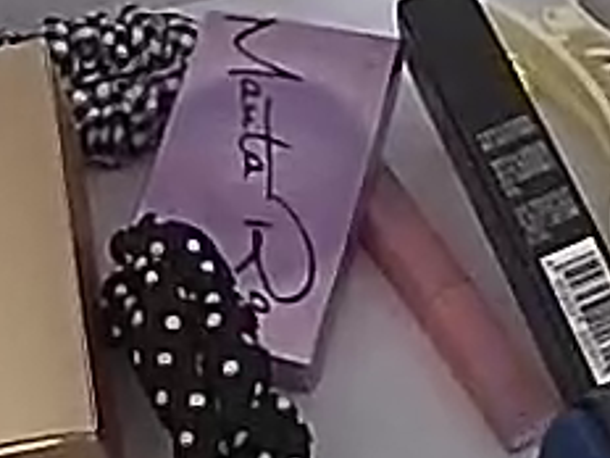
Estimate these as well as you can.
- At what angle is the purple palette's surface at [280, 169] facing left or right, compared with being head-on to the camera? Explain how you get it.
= Normal (right, down, forward): (-0.01, -0.47, -0.88)
Result: 1 degree left
